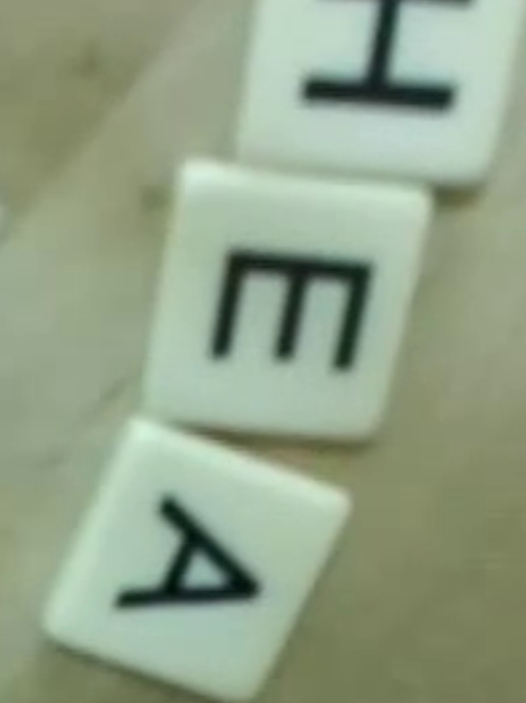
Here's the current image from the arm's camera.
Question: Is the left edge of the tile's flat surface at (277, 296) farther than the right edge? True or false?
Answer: False.

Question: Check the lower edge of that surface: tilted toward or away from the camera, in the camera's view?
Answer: Away.

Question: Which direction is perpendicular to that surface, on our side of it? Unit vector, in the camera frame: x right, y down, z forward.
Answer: [0.25, 0.23, -0.94]

